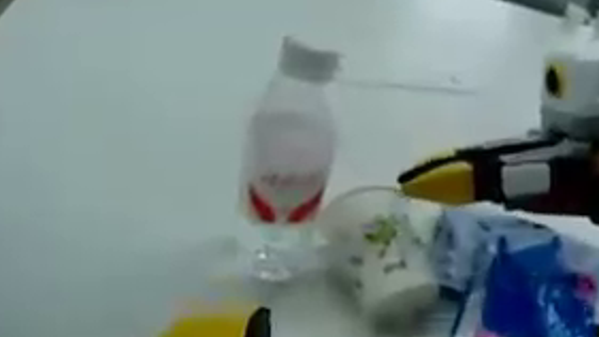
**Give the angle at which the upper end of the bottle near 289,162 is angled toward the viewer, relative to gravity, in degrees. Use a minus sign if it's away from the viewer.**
-8

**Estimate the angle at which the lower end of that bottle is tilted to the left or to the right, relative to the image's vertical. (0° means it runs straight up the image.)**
To the left by 8°

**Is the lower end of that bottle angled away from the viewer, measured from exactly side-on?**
Yep

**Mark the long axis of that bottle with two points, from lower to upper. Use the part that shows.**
276,281 and 310,43

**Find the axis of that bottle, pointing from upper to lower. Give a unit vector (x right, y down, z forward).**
x=-0.14, y=0.84, z=0.52

